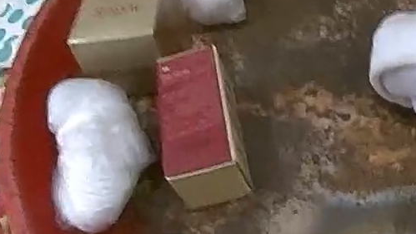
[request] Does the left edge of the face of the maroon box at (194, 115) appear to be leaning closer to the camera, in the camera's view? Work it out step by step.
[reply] Normal (right, down, forward): (-0.30, -0.53, -0.79)
Result: nope
